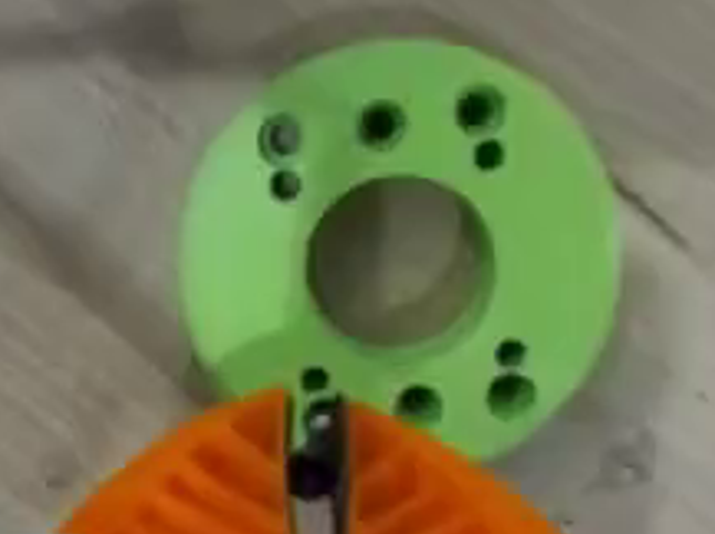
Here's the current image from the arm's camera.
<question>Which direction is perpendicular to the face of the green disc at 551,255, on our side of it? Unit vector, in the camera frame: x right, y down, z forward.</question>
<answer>[0.03, 0.17, -0.98]</answer>
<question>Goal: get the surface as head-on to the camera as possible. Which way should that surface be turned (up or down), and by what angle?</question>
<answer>turn it 10° up</answer>
